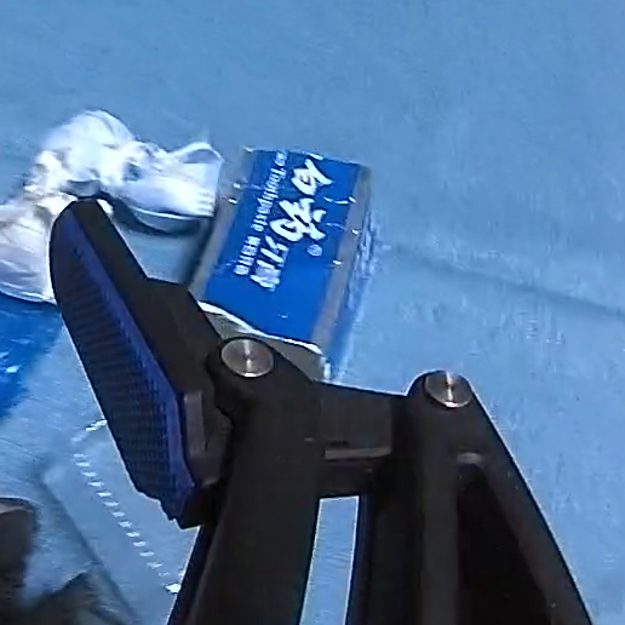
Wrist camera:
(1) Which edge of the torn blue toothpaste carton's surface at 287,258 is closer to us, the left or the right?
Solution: Left
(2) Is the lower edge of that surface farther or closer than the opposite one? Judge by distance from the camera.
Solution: Closer
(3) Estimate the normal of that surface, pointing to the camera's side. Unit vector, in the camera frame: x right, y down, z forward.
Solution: x=0.17, y=-0.52, z=-0.84
